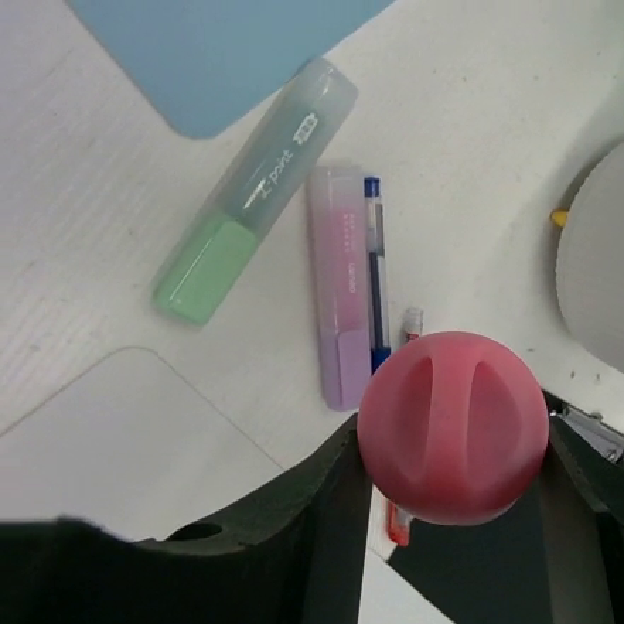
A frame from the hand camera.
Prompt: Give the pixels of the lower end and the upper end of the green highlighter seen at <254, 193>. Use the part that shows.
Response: <172, 316> and <338, 70>

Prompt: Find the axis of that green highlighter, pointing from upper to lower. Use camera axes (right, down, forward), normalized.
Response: x=-0.54, y=0.84, z=0.02

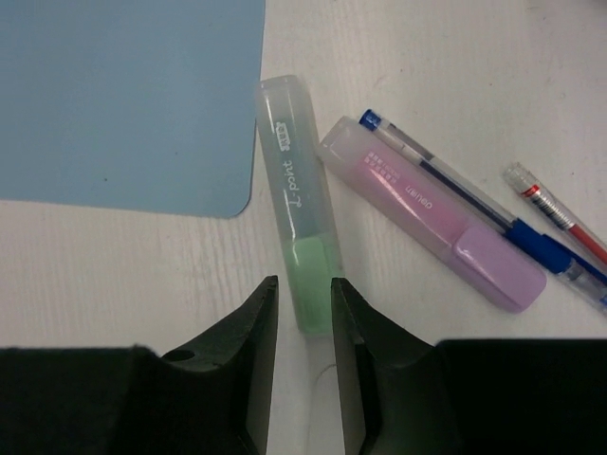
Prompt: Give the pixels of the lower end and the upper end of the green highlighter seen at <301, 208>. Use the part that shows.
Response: <323, 335> and <277, 76>

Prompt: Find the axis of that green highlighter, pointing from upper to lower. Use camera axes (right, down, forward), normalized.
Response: x=0.17, y=0.98, z=-0.06

